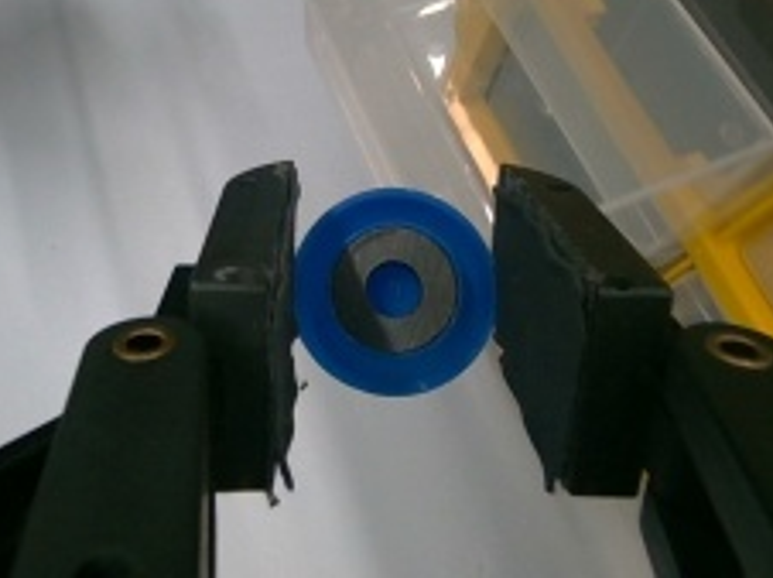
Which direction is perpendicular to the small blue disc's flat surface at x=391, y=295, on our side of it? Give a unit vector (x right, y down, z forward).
x=0.03, y=0.01, z=-1.00
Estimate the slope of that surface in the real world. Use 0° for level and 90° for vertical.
20 degrees
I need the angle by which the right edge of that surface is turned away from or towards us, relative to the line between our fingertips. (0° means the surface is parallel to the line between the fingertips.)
3 degrees towards
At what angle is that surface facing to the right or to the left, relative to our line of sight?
2 degrees right
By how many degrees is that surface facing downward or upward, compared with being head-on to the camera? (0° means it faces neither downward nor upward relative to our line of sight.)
1 degree down
